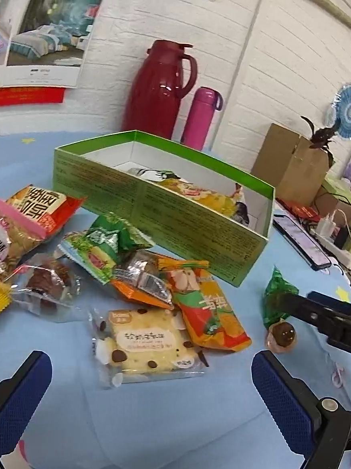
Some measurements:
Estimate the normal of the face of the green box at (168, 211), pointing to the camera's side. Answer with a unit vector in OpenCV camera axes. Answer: (-0.39, 0.44, -0.81)
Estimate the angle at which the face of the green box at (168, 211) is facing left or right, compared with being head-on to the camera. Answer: 26° left
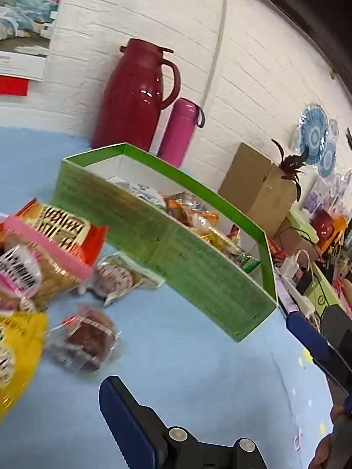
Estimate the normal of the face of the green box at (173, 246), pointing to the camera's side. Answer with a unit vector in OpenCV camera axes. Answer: (-0.23, 0.37, -0.90)
